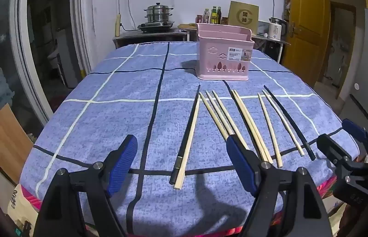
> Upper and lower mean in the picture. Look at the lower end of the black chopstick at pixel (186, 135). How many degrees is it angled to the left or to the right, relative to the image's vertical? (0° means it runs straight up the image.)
to the left by 16°
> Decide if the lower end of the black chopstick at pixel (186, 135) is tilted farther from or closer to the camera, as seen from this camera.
closer to the camera
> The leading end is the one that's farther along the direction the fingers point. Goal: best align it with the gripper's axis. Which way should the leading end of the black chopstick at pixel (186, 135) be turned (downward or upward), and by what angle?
turn it downward by 19°
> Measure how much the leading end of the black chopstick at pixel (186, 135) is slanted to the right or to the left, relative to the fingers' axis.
to the right by 14°
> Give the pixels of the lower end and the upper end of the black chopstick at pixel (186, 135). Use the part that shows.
(171, 184) and (200, 84)
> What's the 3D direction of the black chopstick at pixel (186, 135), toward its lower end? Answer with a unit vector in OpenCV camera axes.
[-0.22, 0.66, -0.72]
